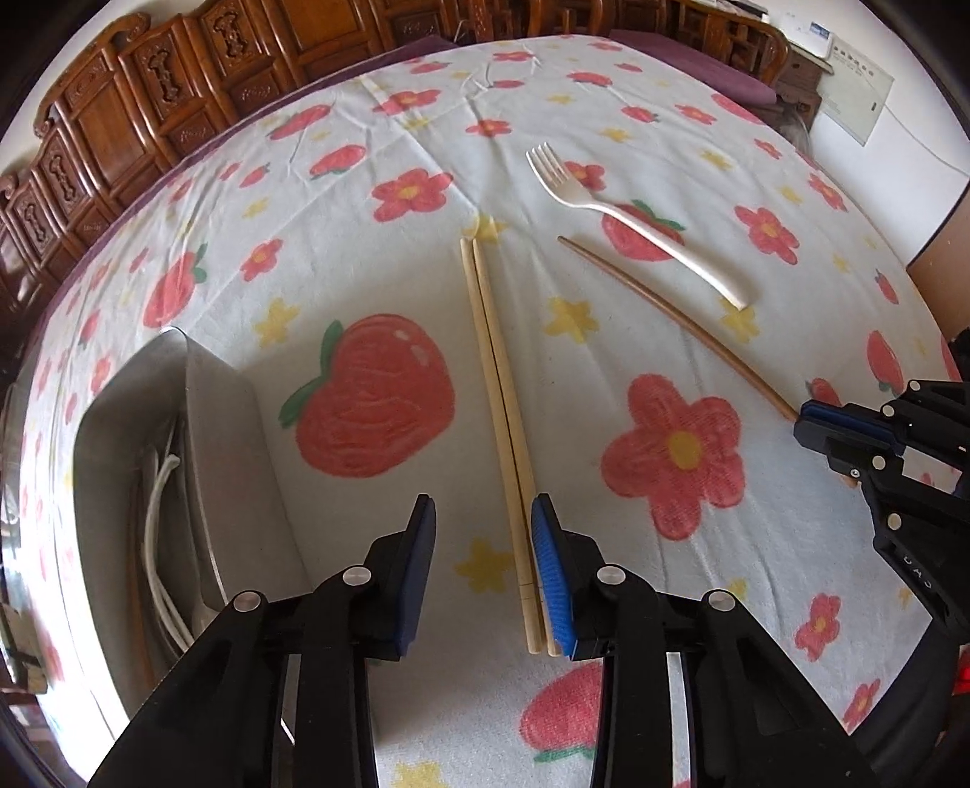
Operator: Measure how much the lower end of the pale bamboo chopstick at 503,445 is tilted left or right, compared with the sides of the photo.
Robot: right by 10 degrees
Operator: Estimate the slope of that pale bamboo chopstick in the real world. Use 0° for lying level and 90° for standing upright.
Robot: 0 degrees
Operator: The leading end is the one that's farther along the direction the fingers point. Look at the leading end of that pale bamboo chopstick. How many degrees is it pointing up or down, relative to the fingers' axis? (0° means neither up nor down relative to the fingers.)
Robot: up by 54 degrees
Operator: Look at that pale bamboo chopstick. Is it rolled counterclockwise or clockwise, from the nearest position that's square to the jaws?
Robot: counterclockwise
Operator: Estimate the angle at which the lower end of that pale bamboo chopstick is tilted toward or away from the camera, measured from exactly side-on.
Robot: toward by 20 degrees
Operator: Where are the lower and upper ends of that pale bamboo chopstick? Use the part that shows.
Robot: 539,653 and 465,237
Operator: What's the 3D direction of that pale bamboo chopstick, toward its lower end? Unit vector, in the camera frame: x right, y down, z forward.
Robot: (0.16, 0.91, -0.38)
